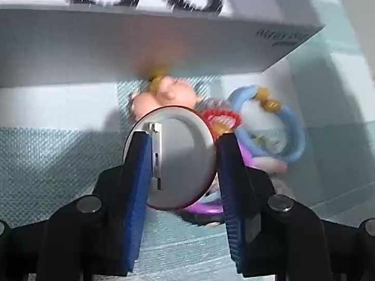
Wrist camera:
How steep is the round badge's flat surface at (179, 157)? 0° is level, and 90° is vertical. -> 43 deg
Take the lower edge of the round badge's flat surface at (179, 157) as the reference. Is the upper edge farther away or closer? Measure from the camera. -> Farther away
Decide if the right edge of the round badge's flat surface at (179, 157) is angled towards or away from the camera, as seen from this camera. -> Towards the camera
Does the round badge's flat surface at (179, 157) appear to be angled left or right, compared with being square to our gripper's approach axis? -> Left
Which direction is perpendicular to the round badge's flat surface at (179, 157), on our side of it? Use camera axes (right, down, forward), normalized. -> [-0.24, -0.24, -0.94]
